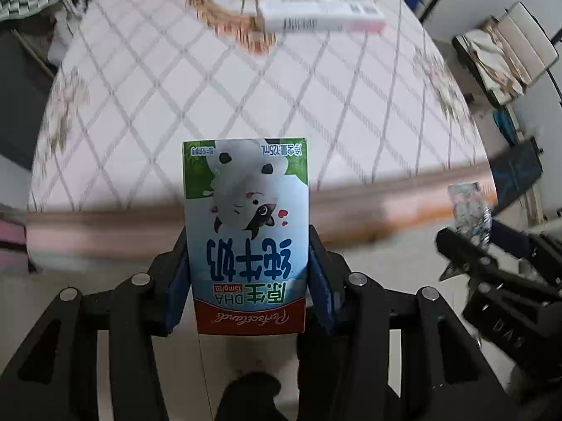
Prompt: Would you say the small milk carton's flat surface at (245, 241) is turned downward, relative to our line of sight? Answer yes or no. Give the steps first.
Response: Normal (right, down, forward): (0.11, 0.12, -0.99)
Result: Yes.

